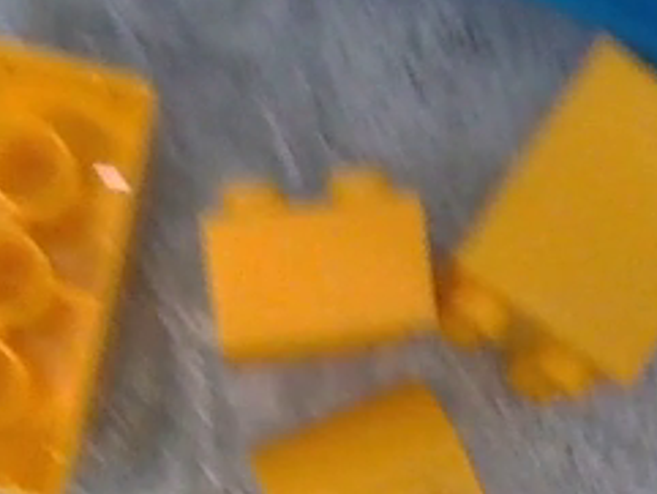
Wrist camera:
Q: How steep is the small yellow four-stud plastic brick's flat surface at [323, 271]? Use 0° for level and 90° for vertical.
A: 3°.
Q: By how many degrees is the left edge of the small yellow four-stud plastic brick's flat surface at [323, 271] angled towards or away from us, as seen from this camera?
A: Towards by 4°.
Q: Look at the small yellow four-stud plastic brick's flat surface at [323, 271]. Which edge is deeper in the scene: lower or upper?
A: Upper.
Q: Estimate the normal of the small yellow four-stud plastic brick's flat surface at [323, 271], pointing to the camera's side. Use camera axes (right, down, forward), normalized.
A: (0.07, -0.22, -0.97)
